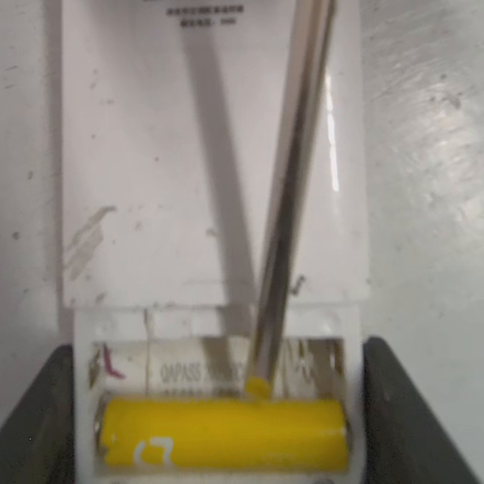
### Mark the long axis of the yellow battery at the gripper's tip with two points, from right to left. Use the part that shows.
(347, 431) and (97, 432)

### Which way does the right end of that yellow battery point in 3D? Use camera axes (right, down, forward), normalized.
x=1.00, y=-0.03, z=0.06

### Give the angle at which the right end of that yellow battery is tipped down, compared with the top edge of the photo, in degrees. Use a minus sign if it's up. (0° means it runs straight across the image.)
0

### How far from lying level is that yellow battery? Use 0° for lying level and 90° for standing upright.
1 degree

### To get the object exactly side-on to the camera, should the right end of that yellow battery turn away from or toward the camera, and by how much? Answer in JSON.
{"turn": "toward", "degrees": 1}

